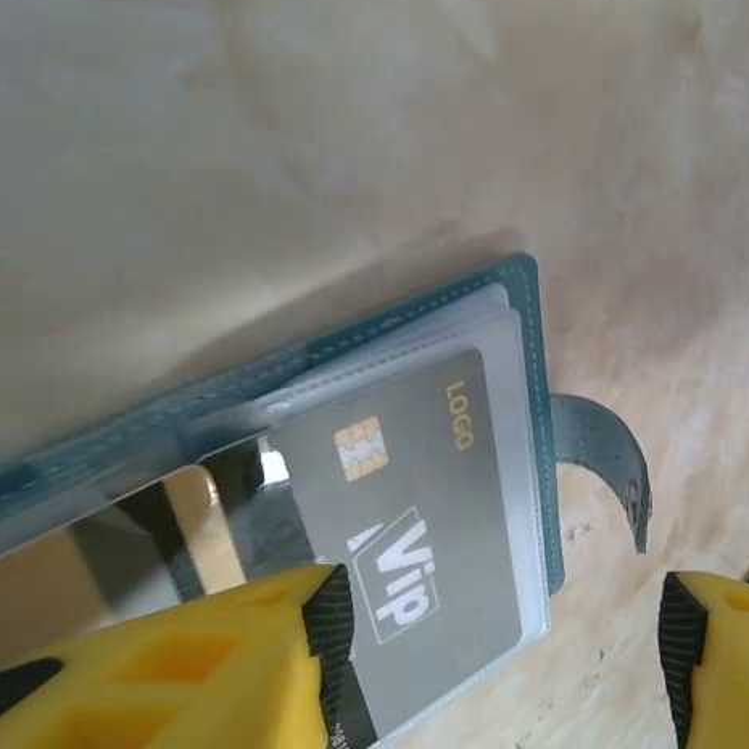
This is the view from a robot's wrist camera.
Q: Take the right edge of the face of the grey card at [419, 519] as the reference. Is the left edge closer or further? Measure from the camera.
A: Closer
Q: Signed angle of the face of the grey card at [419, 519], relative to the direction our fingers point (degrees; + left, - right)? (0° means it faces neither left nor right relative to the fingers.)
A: -42
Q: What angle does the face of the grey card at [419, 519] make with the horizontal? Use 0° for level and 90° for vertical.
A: 4°
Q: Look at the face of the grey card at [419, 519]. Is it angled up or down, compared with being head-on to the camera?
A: Down
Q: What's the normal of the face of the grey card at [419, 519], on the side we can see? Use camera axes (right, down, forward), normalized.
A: x=0.51, y=0.30, z=-0.80
